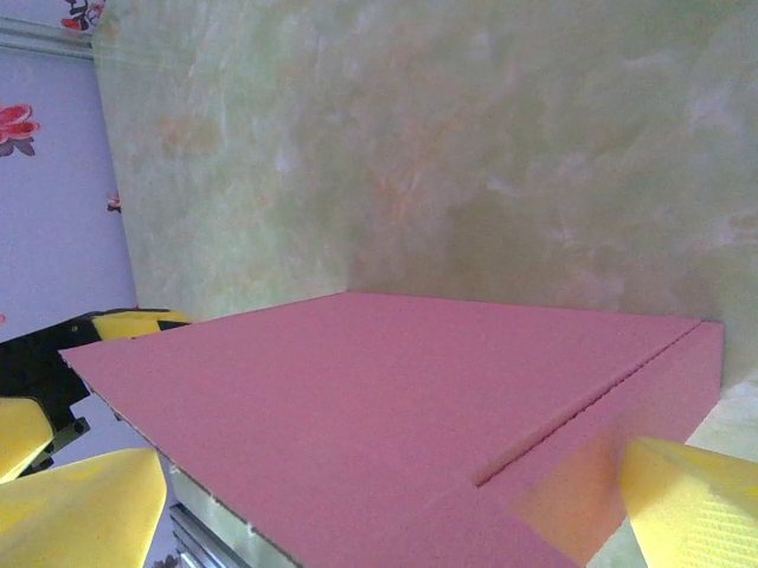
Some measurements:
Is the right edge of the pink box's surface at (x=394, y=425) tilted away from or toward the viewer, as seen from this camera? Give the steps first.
Normal (right, down, forward): x=-0.09, y=-0.99, z=-0.14
Result: toward
